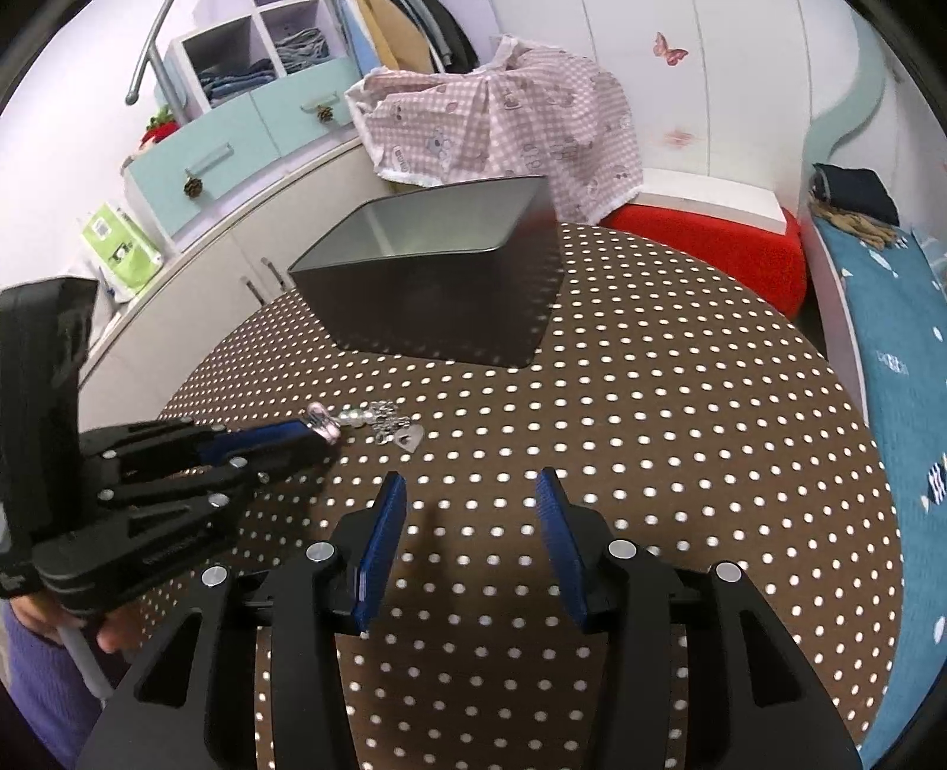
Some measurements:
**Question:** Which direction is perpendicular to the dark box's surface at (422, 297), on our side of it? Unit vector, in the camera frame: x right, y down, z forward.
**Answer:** (-0.37, 0.76, -0.54)

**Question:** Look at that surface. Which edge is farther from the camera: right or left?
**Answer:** the left edge

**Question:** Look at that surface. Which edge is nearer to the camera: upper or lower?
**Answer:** the upper edge

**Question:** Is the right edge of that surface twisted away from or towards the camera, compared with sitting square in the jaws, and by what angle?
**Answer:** 22° towards the camera

